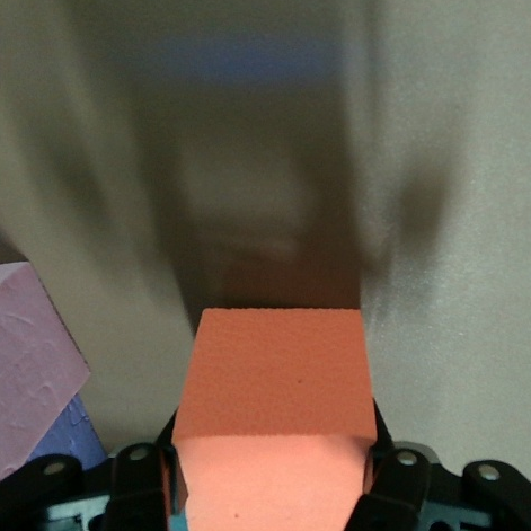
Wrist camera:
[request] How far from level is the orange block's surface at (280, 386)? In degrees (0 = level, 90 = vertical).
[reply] 86°
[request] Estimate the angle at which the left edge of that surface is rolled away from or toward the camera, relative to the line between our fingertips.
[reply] 2° toward
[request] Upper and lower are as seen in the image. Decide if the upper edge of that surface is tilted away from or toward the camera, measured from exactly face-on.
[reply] away
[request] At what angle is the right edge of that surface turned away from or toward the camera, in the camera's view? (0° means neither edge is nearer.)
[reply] 2° toward
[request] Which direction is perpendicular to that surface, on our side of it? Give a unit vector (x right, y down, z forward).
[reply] x=-0.04, y=-0.83, z=-0.56
